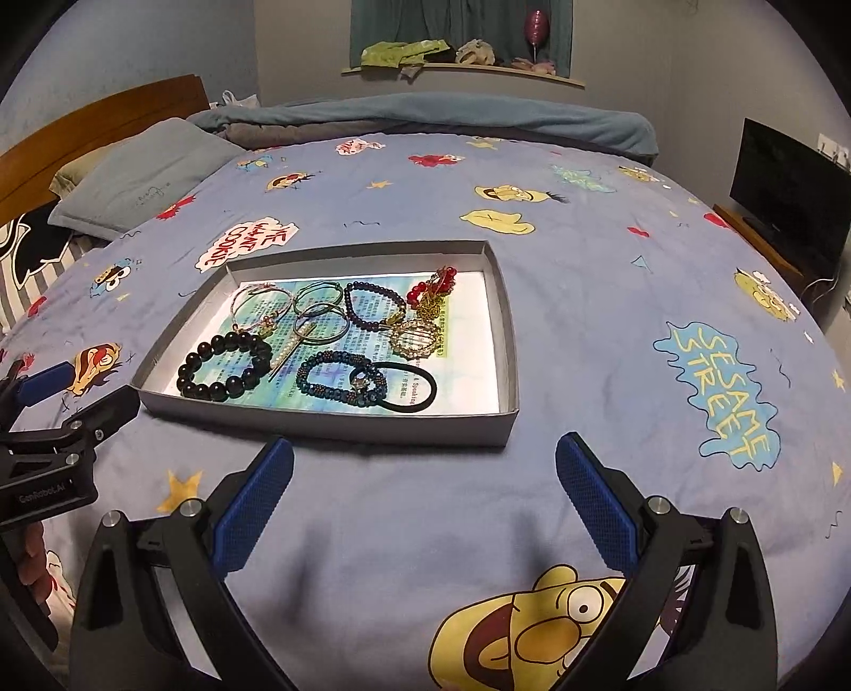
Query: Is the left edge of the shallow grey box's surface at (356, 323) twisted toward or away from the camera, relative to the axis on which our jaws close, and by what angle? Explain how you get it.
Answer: Normal (right, down, forward): x=-0.06, y=-0.71, z=-0.70
Line between the fingertips: x=1.00, y=0.00, z=0.02
Result: 4° away
